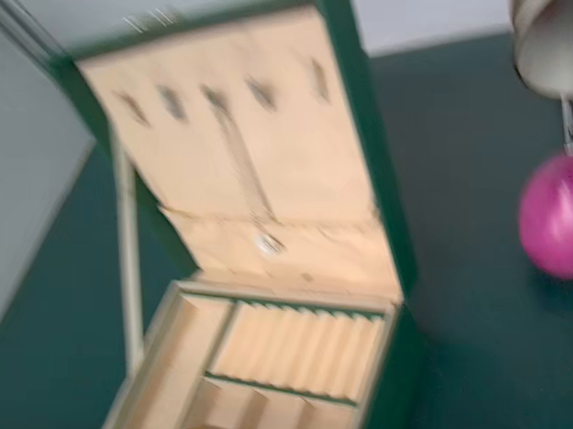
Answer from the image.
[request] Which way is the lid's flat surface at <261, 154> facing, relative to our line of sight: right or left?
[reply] left
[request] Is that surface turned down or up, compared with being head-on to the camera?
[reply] down
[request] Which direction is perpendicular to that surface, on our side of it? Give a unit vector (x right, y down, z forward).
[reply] [-0.52, 0.50, -0.69]
